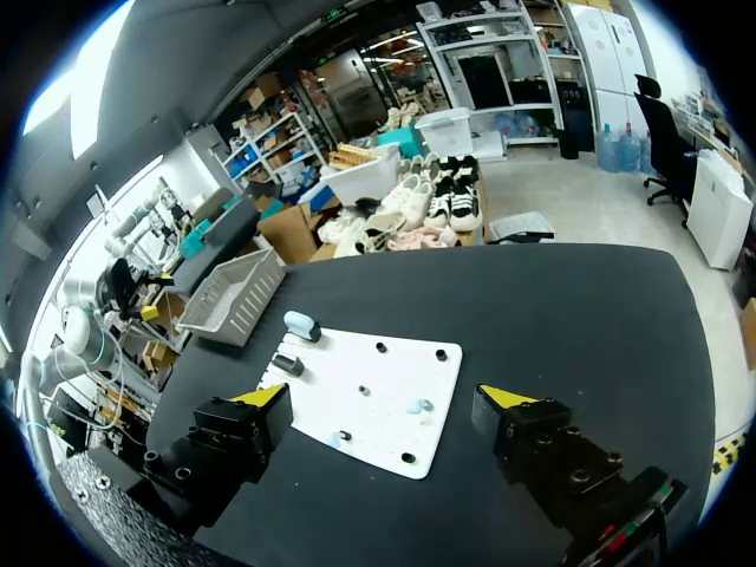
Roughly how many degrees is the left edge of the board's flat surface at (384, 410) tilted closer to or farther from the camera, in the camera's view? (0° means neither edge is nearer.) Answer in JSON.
{"direction": "farther", "degrees": 23}
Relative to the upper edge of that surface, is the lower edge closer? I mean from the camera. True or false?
true
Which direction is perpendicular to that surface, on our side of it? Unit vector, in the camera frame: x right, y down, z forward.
(-0.40, -0.67, -0.63)
